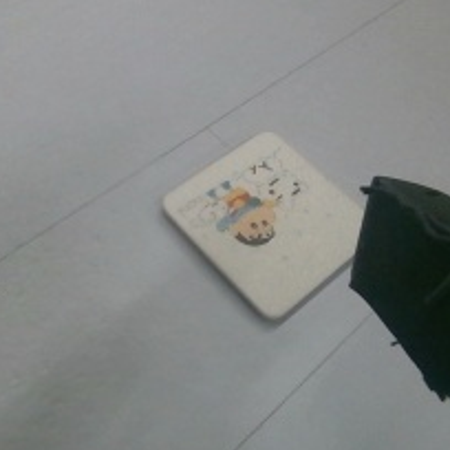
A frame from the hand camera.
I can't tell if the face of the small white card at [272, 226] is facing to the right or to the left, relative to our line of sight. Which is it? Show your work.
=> Normal (right, down, forward): [0.17, -0.50, -0.85]
Result: Right
